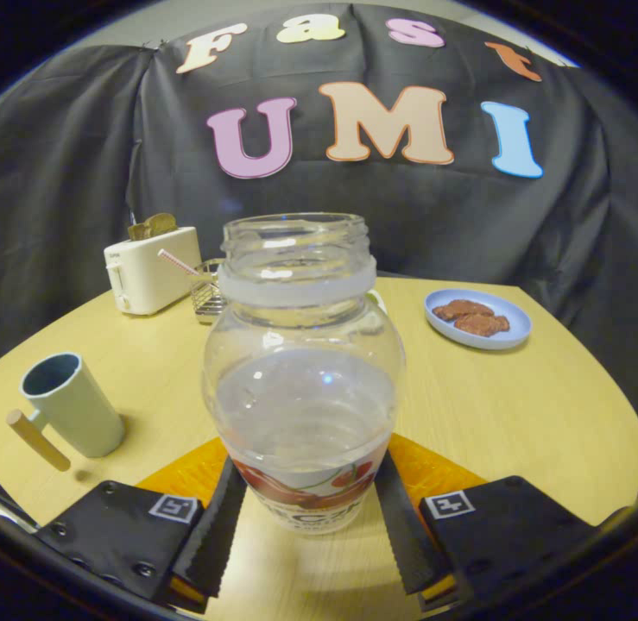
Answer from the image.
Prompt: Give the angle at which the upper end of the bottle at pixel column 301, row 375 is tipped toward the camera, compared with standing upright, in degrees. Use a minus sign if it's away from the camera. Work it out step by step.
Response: Ends: upper column 286, row 214; lower column 321, row 532
Axis, lower to upper (right, down, forward): x=-0.07, y=-0.99, z=-0.11
Up: x=-0.04, y=-0.89, z=-0.46
Result: -21

